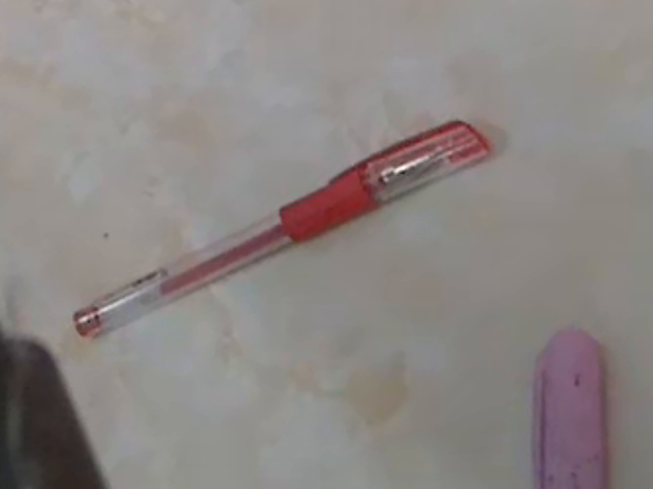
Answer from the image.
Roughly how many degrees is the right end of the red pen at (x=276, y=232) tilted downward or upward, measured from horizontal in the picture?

26° up

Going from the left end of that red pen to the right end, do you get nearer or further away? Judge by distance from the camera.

Nearer

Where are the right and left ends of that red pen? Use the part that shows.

(x=484, y=130) and (x=73, y=332)

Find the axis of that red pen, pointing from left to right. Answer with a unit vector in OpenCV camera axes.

x=0.84, y=-0.41, z=-0.35

